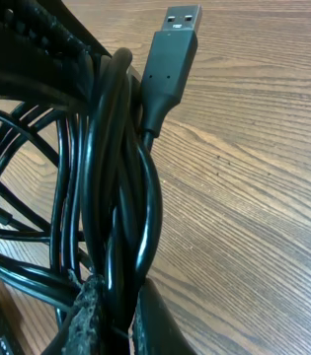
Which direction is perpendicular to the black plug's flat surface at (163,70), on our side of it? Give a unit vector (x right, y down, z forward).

(-0.30, -0.27, -0.92)

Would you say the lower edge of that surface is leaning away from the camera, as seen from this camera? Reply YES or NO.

NO

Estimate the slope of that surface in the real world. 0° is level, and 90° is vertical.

17 degrees.

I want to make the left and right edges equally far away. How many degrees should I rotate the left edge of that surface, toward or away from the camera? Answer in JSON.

{"turn": "toward", "degrees": 20}

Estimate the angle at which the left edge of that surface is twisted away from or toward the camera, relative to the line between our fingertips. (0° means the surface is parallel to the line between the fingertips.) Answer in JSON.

{"direction": "away", "degrees": 22}

